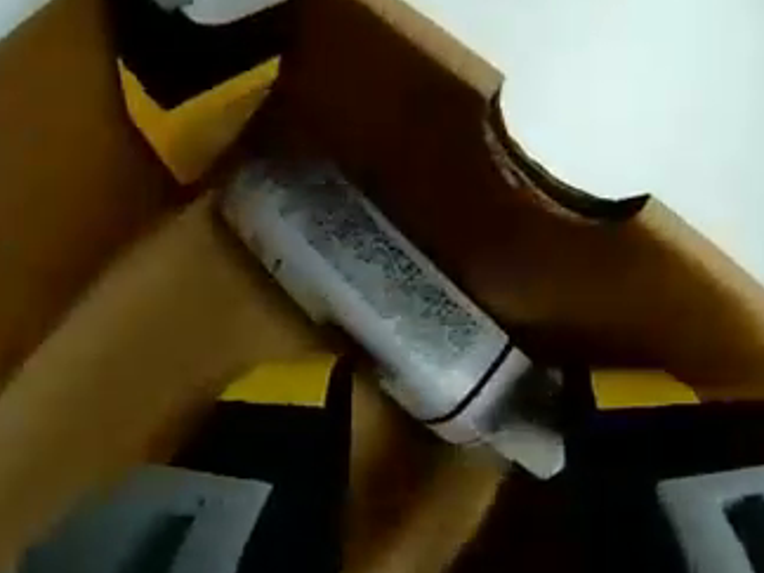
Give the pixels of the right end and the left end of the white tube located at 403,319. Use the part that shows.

570,462 and 250,160

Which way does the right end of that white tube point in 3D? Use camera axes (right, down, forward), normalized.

x=0.71, y=0.70, z=-0.04

